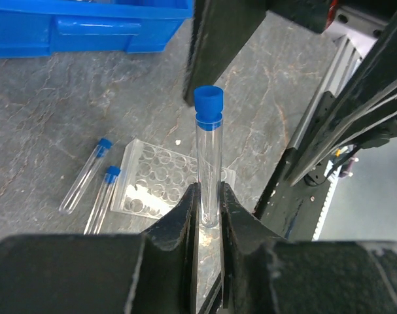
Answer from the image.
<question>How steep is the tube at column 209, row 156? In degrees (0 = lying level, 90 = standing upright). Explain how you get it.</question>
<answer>Ends: upper column 210, row 85; lower column 209, row 227
Axis, lower to upper (right, down, forward): [-0.03, -0.81, -0.59]
Up: [0.48, -0.18, -0.86]
Result: 40°.</answer>
